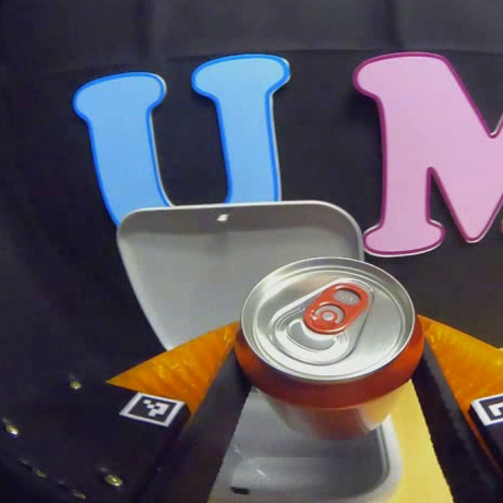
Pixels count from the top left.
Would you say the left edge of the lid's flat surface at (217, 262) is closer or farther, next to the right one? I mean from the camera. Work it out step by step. Normal (right, down, forward): (-0.11, 0.51, -0.85)
Result: Farther
